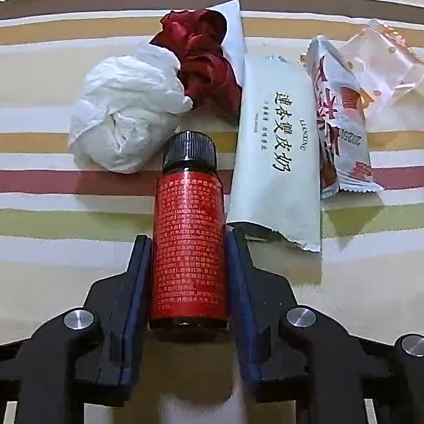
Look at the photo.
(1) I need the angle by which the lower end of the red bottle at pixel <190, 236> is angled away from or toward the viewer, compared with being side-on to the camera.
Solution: toward by 28 degrees
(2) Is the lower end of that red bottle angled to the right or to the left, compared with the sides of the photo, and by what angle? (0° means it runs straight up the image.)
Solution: 0 degrees
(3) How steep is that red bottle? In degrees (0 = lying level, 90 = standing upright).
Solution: 1 degree
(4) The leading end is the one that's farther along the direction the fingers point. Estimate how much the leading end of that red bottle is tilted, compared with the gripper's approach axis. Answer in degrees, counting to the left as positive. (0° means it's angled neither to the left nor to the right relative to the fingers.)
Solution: -1
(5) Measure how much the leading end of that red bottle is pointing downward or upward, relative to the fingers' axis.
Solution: up by 36 degrees
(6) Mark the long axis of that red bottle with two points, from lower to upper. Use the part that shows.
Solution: <190, 341> and <190, 131>
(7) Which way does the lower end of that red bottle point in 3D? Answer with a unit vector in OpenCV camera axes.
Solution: (0.03, 0.87, -0.49)
